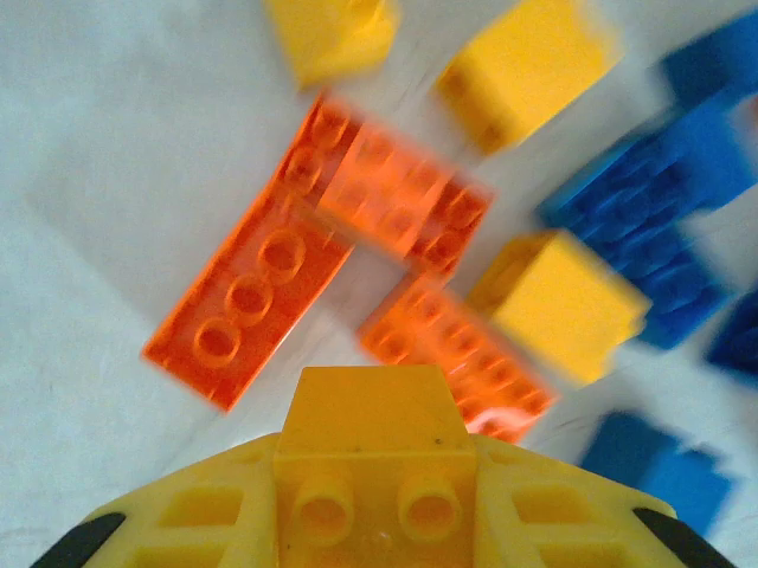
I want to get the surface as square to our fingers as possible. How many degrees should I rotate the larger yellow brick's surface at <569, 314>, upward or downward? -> turn it 21 degrees down
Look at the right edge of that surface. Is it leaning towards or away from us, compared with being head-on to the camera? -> away
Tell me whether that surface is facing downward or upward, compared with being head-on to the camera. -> down
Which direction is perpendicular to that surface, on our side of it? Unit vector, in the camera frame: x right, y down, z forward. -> [0.13, 0.08, -0.99]
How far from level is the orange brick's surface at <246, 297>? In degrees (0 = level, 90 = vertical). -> 3 degrees
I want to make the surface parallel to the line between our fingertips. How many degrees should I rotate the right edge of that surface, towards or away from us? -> turn it 6 degrees towards us
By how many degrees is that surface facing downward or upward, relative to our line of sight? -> 4 degrees down
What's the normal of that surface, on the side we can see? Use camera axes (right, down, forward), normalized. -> [0.11, 0.03, -0.99]
